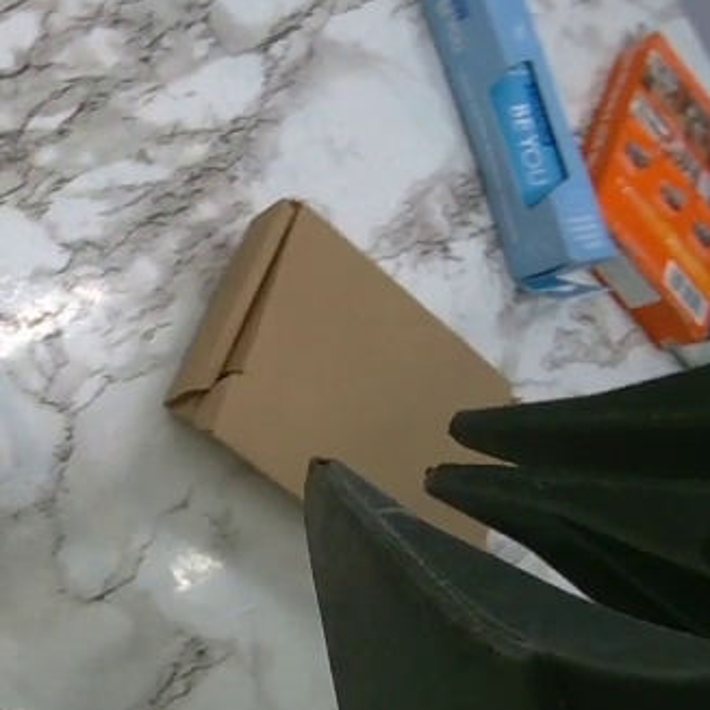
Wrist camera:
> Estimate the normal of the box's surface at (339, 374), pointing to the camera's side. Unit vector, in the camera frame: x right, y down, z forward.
[0.69, -0.23, -0.69]
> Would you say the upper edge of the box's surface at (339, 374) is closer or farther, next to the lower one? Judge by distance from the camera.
Farther
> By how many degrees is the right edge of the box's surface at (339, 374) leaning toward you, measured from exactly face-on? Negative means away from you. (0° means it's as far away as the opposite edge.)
-44
